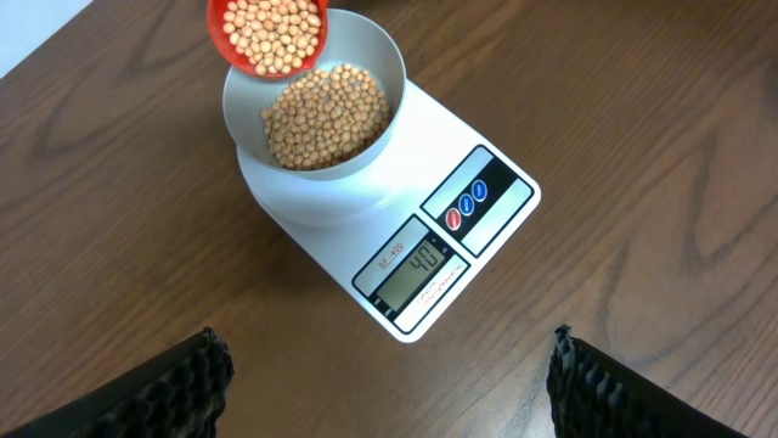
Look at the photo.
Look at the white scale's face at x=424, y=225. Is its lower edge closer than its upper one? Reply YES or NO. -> YES
